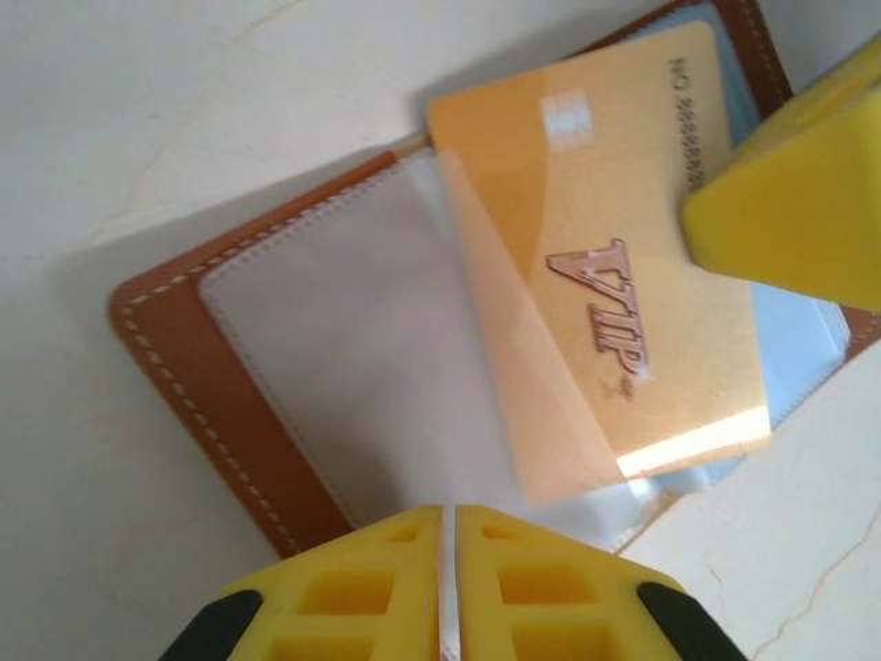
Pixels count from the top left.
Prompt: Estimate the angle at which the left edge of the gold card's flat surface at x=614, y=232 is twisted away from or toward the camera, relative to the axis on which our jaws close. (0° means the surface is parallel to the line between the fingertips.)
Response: Away by 3°

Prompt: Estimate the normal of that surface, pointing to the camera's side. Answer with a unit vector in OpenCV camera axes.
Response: [-0.07, 0.18, -0.98]

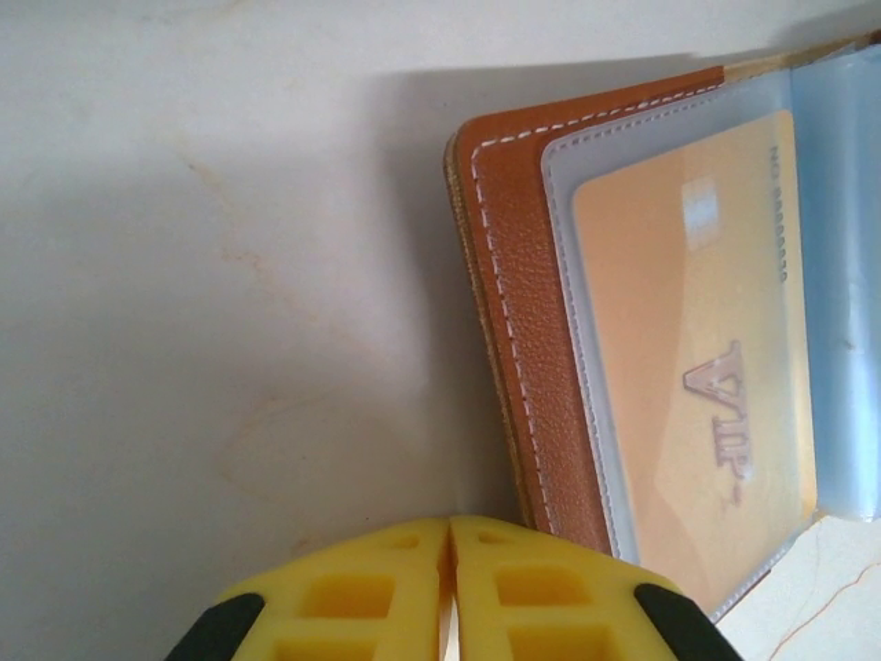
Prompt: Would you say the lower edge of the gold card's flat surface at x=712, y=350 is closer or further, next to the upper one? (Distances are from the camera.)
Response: Further

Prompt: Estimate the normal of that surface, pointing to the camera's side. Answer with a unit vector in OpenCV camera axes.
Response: [0.53, 0.10, -0.84]

